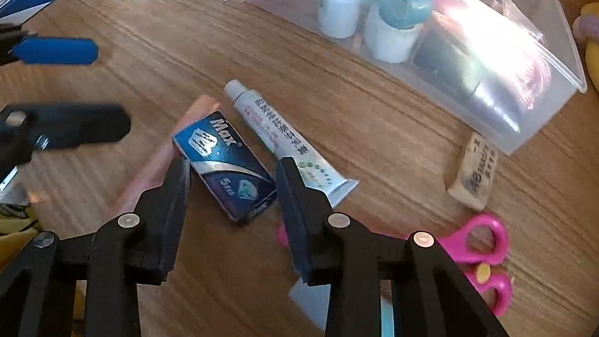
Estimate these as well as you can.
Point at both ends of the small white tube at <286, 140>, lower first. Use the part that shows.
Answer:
<343, 199> and <228, 82>
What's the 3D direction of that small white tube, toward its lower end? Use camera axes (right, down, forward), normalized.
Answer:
(0.65, 0.69, -0.30)
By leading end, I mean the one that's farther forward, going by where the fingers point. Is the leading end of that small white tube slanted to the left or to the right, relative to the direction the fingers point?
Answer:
Left.
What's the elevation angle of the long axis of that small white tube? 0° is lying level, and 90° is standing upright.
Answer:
2°.
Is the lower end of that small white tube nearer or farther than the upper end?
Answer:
Nearer.
